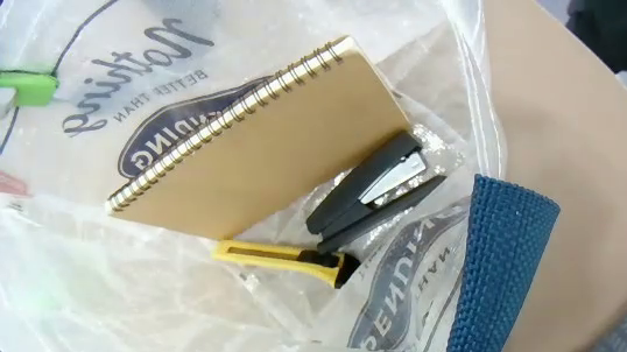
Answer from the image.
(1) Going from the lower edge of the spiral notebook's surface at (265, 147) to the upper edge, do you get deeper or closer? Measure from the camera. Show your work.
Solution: Normal (right, down, forward): (0.31, 0.85, -0.43)
Result: closer
